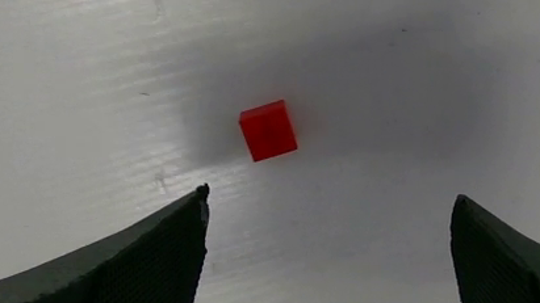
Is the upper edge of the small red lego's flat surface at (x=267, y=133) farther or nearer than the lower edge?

nearer

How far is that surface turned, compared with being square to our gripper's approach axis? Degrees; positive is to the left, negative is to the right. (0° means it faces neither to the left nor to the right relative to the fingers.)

-12

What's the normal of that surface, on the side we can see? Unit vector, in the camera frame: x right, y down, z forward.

(0.02, 0.31, -0.95)

